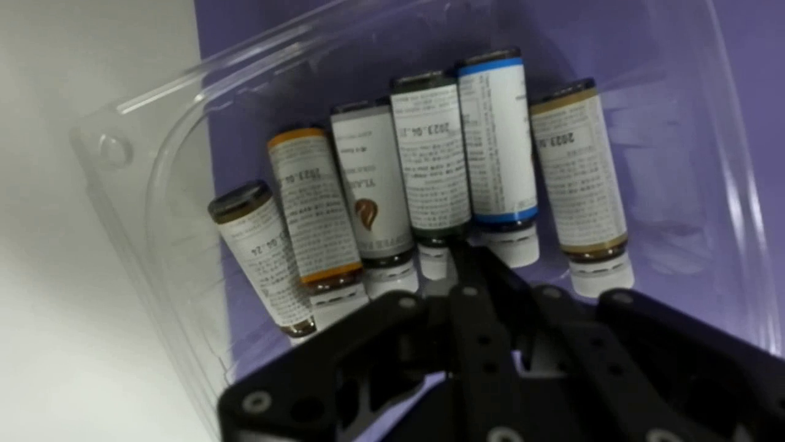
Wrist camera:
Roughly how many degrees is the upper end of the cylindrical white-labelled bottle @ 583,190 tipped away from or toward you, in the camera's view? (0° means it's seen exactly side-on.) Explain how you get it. Ends: upper 563,85; lower 604,296
Axis, lower to upper (right, down, forward): (-0.28, -0.94, -0.21)
Result: Toward by 15°
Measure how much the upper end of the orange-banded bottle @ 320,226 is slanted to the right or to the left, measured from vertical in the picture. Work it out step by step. Ends: upper 294,128; lower 344,322
Result: Left by 14°
